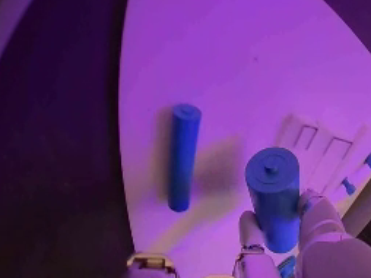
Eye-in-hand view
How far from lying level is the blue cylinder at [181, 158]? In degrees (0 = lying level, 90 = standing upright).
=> 1 degree.
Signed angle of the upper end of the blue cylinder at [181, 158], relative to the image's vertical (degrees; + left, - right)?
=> -6
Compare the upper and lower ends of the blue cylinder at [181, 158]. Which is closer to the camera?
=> The upper end.
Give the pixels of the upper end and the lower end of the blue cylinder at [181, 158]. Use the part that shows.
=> [188, 104] and [178, 211]
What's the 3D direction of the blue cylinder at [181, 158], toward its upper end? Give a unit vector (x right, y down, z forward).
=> [0.11, -0.87, -0.48]
